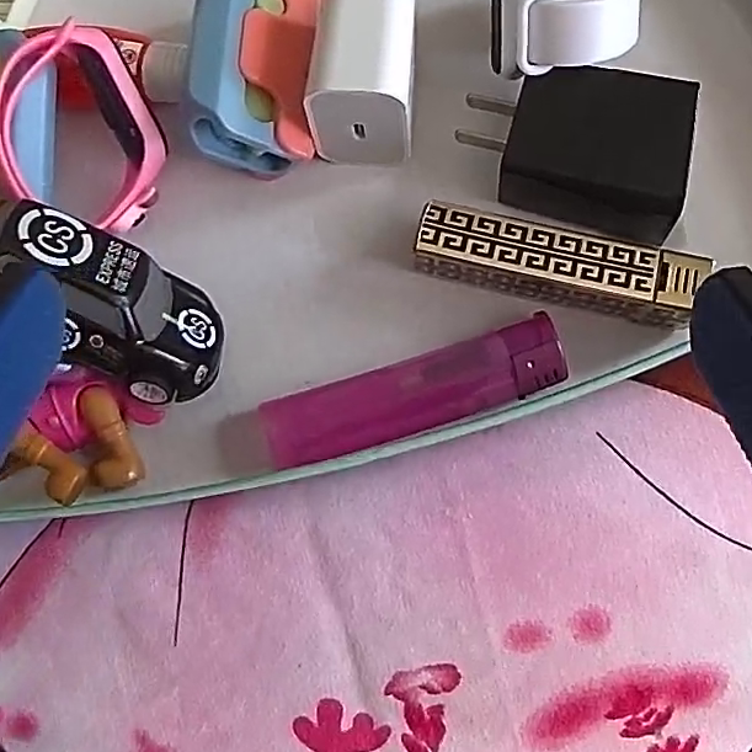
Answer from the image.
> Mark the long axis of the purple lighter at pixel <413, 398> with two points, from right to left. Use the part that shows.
<562, 343> and <261, 444>
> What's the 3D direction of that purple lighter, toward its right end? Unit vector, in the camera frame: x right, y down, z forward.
(0.95, -0.31, -0.02)
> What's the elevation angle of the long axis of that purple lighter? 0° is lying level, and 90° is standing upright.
2°
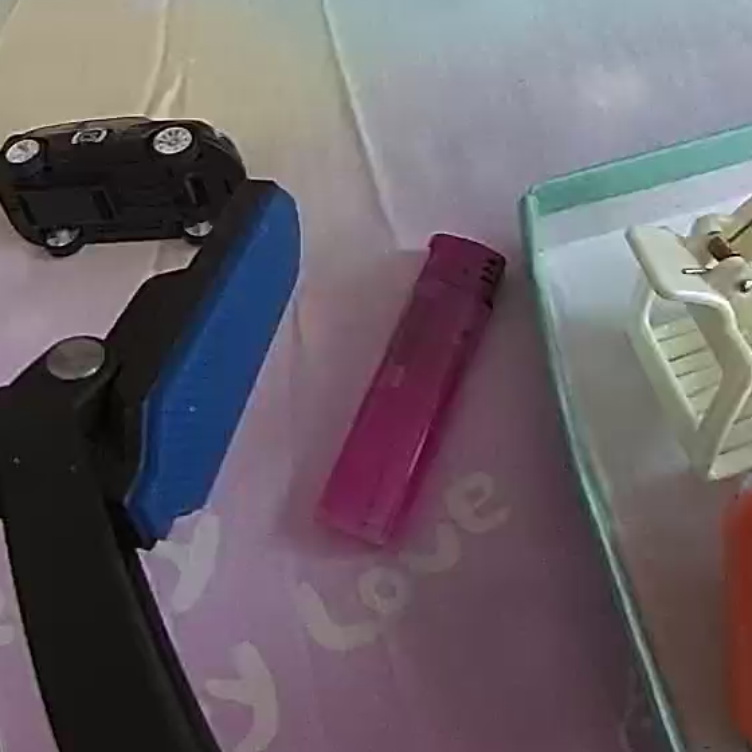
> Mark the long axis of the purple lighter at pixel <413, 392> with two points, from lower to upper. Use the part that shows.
<348, 541> and <477, 240>
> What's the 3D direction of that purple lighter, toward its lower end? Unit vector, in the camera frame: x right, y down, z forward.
(-0.40, 0.89, -0.20)
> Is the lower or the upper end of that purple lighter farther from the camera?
upper
